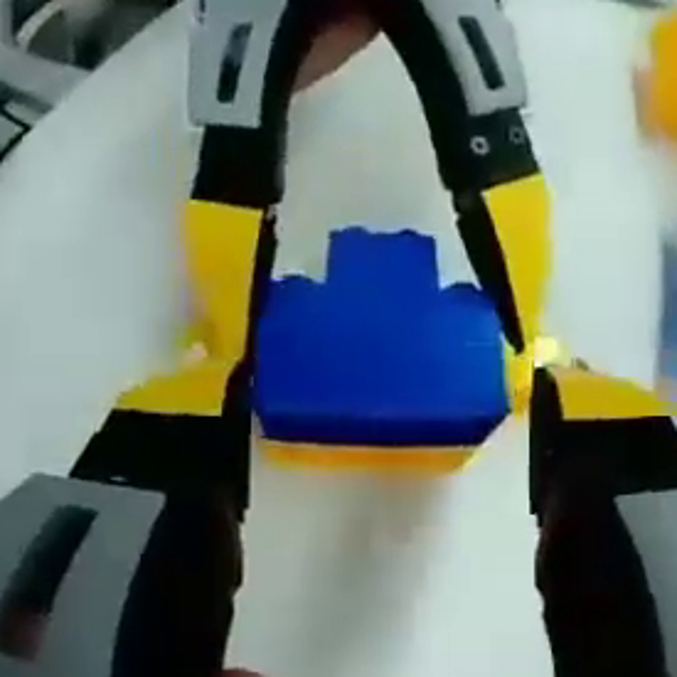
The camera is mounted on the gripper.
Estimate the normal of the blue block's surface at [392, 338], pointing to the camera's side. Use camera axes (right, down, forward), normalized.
[-0.04, -0.46, -0.89]
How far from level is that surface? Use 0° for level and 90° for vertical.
3°
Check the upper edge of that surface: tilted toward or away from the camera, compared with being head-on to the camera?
Away
